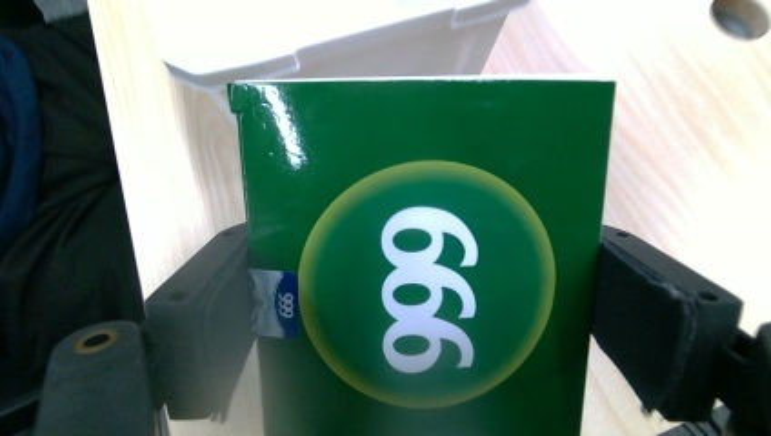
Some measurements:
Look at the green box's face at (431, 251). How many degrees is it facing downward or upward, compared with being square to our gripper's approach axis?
upward by 8°
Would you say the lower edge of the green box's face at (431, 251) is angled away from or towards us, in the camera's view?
away from us
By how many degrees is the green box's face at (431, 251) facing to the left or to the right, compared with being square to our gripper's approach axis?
to the left by 1°
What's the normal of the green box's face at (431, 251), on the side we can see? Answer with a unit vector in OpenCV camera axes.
[-0.02, 0.16, -0.99]
